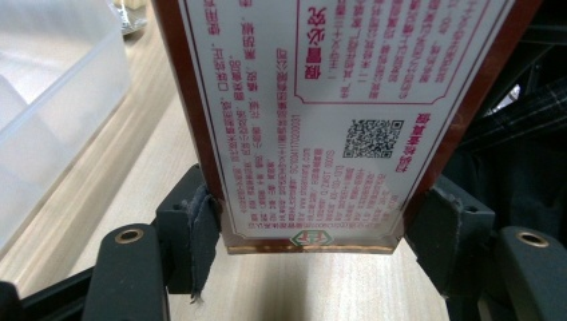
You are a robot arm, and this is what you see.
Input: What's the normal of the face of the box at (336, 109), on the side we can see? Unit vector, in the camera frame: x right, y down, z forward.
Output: [-0.02, 0.68, -0.74]
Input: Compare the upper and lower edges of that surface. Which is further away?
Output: lower
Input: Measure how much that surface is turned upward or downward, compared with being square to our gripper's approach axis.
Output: 25 deg down
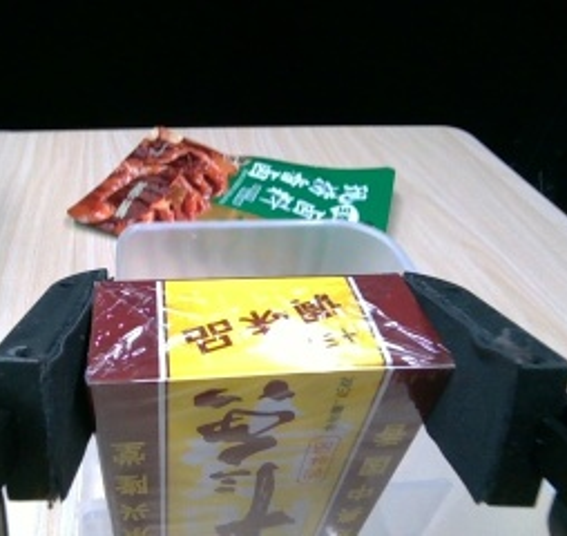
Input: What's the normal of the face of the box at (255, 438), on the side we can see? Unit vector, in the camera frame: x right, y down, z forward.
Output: [0.23, 0.60, -0.77]
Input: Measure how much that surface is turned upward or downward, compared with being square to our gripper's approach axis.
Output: 19 deg down
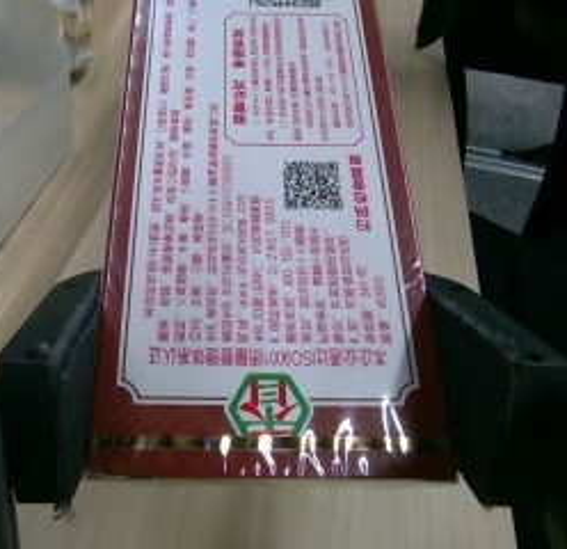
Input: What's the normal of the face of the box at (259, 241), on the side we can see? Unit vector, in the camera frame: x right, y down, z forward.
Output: [0.13, -0.40, -0.91]
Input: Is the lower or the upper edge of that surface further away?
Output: upper
